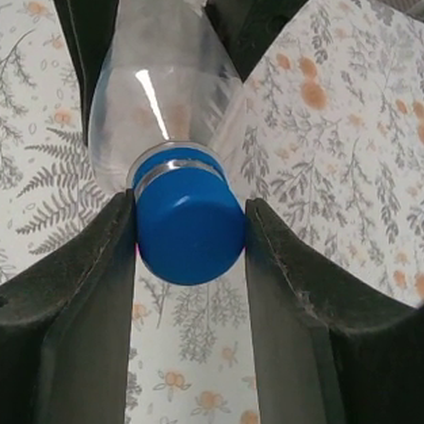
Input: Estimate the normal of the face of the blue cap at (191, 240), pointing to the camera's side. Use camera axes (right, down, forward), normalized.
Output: [0.13, 0.56, -0.82]
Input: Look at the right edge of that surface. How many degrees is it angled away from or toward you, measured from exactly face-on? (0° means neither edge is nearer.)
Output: Away from me by 7 deg
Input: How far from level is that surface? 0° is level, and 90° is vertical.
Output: 56 deg
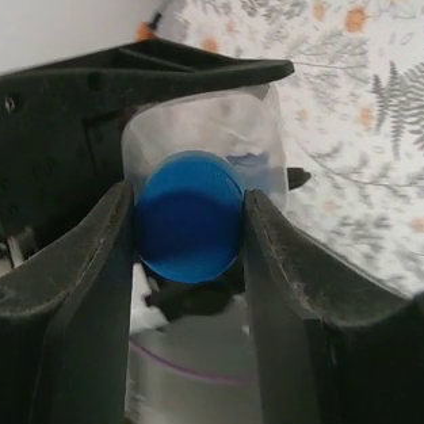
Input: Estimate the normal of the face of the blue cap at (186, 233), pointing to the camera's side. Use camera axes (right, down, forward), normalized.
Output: [-0.01, 0.40, -0.92]
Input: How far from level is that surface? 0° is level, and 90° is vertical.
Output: 58 deg
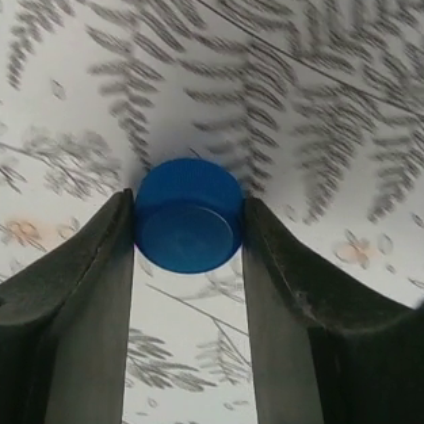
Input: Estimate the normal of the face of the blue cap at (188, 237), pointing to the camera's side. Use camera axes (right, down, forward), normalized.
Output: [0.01, 0.68, -0.73]
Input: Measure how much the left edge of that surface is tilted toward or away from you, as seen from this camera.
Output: Away from me by 2 deg
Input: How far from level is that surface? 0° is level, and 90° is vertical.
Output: 6 deg
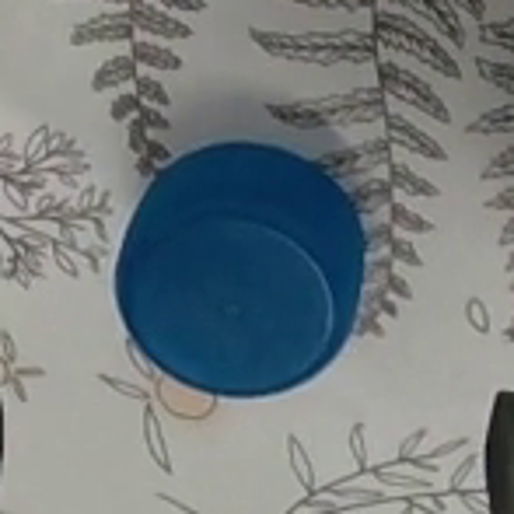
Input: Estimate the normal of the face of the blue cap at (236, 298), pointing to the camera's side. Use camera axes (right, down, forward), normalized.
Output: [-0.12, 0.43, -0.90]
